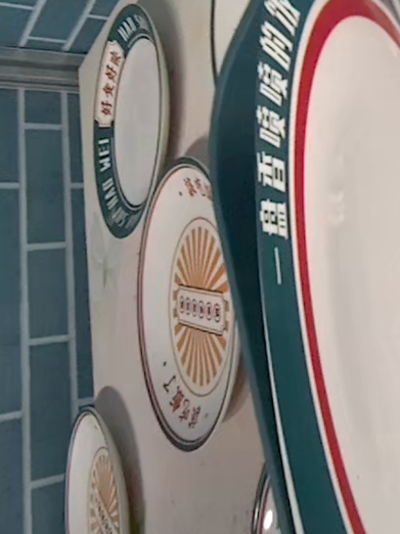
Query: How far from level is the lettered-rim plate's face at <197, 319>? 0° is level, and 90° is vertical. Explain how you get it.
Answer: Normal (right, down, forward): x=-0.93, y=0.03, z=-0.36
Up: x=-0.94, y=0.04, z=-0.35
Result: 1 degree.
